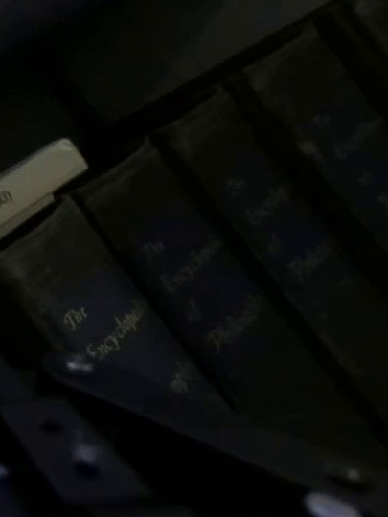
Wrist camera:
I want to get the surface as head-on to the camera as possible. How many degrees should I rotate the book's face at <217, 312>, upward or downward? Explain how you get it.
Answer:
Normal (right, down, forward): [0.71, -0.21, -0.68]
Result: Turn it 13 deg down.
